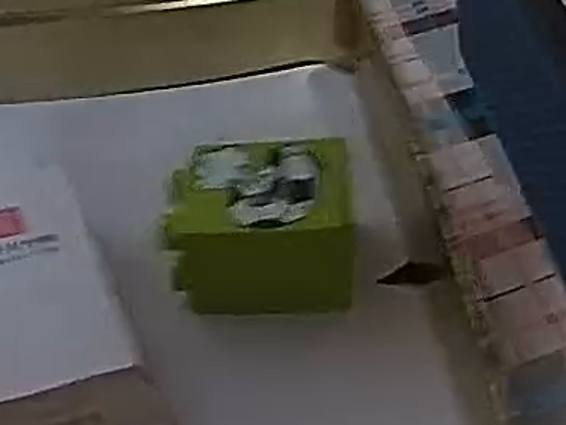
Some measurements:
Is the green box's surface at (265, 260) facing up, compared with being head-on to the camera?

No

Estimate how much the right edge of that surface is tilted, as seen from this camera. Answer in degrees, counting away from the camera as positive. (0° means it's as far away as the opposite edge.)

-3

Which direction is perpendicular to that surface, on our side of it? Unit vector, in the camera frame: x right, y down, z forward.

(-0.02, 0.68, -0.73)

